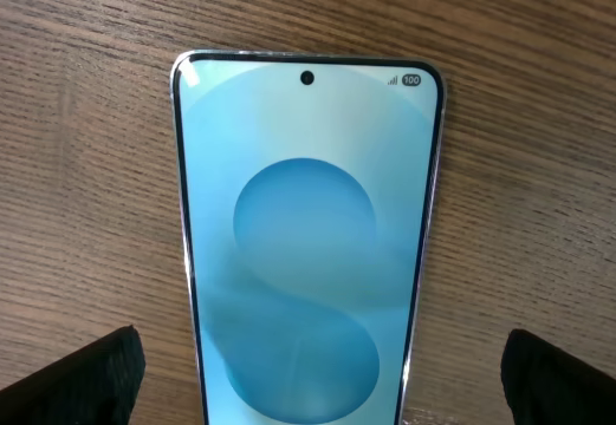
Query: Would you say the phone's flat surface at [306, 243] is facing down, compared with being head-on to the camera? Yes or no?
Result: Yes.
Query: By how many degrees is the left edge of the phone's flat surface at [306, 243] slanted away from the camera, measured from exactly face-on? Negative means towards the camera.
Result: 3
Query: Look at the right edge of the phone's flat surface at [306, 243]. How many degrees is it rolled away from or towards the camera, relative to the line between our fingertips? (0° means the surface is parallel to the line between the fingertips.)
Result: 0 degrees.
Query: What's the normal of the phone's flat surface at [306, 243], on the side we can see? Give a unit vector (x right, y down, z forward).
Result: [-0.05, 0.35, -0.94]
